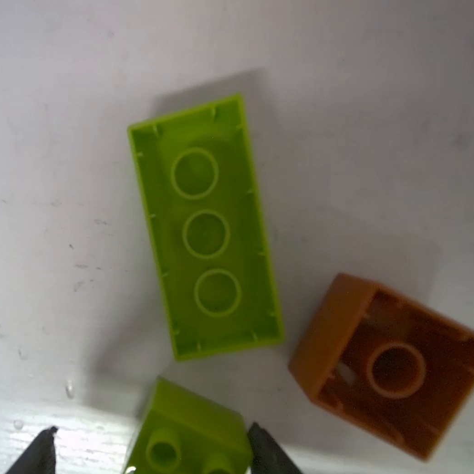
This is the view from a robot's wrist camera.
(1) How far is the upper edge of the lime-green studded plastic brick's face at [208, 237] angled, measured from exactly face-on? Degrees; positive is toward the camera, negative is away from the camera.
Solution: 2
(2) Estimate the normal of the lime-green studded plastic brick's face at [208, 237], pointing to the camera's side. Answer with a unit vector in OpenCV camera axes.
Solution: x=0.15, y=0.03, z=-0.99
